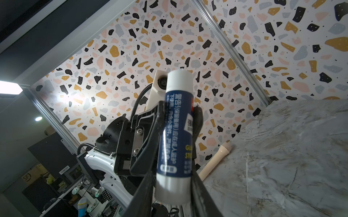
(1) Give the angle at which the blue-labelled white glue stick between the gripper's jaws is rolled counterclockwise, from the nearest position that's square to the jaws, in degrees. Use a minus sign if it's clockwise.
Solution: -8
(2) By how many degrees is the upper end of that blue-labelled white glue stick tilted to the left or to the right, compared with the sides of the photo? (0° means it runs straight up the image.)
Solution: 4° right
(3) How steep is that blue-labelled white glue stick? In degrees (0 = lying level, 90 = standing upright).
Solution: 42°
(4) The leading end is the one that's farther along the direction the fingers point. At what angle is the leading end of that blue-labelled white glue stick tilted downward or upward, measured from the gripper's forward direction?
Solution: 46° up
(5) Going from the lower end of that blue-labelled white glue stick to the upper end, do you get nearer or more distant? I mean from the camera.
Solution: More distant
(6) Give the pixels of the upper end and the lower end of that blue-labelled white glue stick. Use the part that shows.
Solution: (181, 69) and (172, 204)
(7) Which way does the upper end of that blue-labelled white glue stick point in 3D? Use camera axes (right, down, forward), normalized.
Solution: (0.08, -0.95, 0.29)
